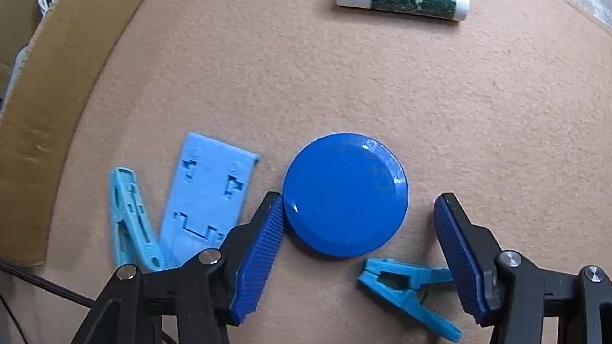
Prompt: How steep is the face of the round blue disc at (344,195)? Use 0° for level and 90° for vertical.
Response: 4 deg.

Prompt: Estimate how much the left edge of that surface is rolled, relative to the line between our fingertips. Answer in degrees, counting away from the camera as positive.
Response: 0

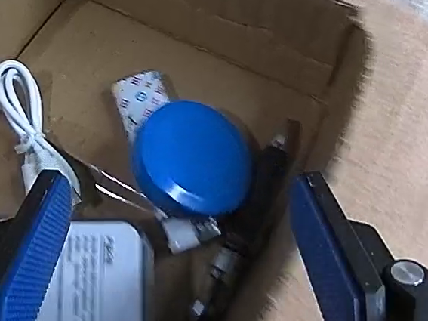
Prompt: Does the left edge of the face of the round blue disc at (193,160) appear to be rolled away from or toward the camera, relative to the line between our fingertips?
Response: Toward the camera.

